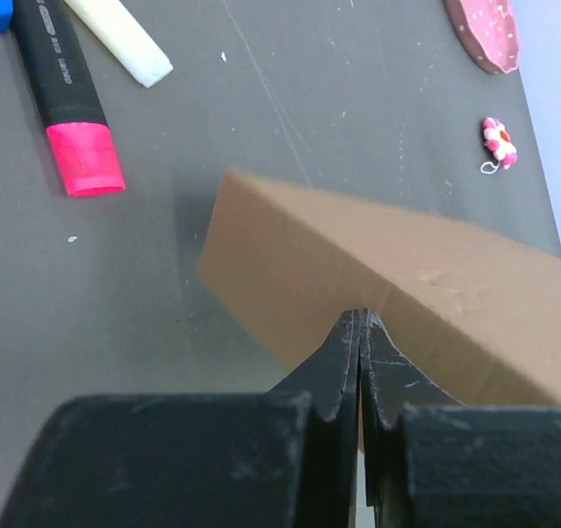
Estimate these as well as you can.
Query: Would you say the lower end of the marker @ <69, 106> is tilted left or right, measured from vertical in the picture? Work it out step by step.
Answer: Ends: lower <100, 194>; upper <29, 0>
Result: Right
